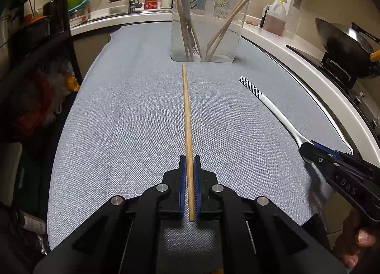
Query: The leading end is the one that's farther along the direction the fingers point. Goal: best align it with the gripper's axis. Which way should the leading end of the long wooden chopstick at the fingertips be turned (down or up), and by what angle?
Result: Turn it 32 deg down
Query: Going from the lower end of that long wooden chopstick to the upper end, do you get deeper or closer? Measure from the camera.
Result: Deeper
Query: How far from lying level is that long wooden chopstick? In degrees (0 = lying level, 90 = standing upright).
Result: 1 deg
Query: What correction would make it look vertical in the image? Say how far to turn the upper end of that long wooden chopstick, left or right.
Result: Turn it 3 deg right
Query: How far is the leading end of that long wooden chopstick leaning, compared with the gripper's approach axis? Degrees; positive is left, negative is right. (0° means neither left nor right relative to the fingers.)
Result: 3
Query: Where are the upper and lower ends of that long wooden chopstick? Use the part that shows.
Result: <184, 64> and <192, 221>
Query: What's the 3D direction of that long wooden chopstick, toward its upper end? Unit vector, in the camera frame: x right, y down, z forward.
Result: x=-0.05, y=-0.80, z=0.60
